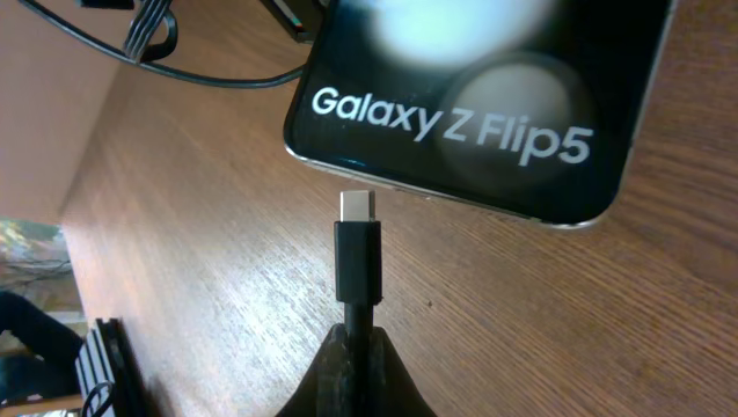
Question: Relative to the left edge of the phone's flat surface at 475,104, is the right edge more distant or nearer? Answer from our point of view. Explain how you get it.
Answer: Normal (right, down, forward): x=-0.37, y=-0.22, z=-0.90
Result: Nearer

